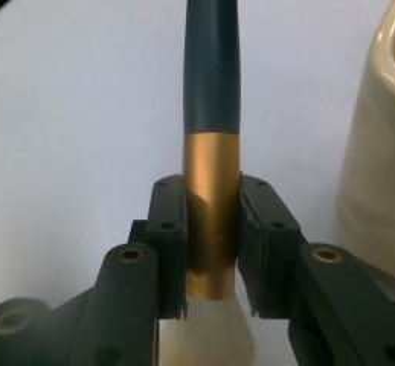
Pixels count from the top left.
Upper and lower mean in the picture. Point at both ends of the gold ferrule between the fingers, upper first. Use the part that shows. [211, 133] and [213, 298]
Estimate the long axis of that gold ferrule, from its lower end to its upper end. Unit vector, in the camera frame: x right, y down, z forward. (-0.01, -1.00, 0.02)
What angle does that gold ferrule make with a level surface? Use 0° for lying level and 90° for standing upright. 28 degrees.
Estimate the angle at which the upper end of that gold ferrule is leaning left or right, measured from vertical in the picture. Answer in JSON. {"direction": "left", "degrees": 1}
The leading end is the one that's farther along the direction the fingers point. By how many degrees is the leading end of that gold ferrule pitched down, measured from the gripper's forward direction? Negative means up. -71
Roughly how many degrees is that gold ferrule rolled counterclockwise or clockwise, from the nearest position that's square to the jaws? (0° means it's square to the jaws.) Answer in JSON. {"direction": "counterclockwise", "degrees": 1}
